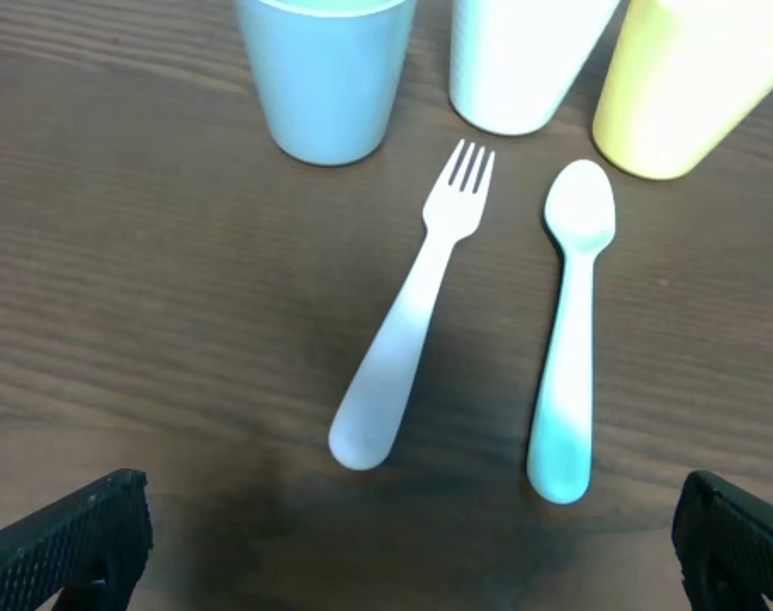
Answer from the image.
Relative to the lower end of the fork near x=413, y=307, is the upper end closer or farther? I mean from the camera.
Farther

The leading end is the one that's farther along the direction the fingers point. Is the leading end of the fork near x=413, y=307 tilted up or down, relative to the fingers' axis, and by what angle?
Up by 30°

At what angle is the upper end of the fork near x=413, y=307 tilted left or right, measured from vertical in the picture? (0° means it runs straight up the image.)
Right by 22°

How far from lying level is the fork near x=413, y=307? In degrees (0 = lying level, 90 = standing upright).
1°

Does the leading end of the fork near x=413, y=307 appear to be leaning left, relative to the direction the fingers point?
No

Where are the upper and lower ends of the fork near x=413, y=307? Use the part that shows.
x=479, y=146 and x=348, y=467

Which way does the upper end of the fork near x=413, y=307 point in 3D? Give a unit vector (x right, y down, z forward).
[0.34, -0.78, 0.52]

